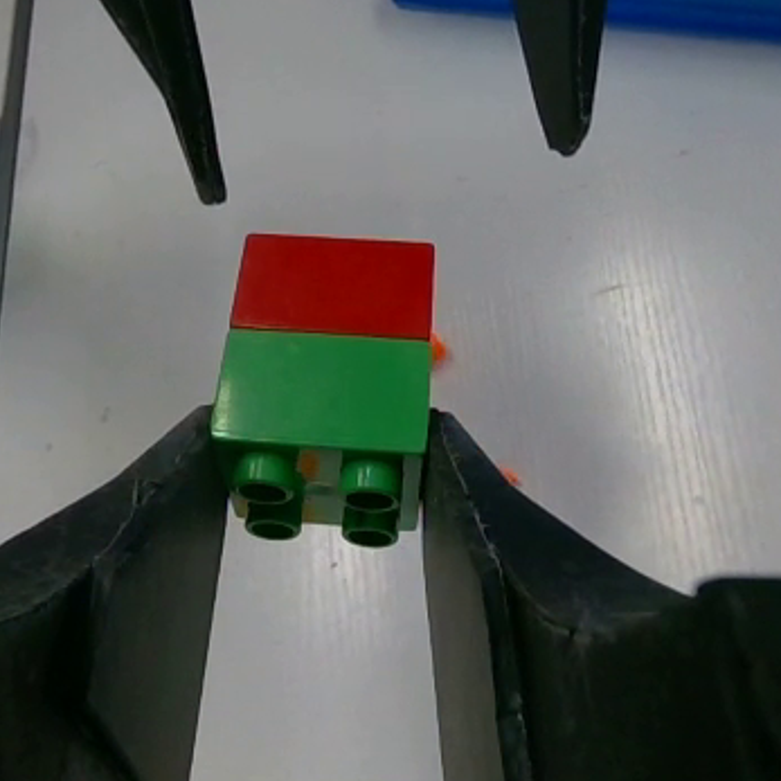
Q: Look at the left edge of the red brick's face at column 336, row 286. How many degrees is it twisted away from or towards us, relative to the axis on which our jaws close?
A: 0°
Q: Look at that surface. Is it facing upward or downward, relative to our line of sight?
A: up
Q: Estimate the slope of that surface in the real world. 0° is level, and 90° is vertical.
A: 19°
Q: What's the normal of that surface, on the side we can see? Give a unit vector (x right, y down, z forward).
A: [0.02, -0.47, -0.88]
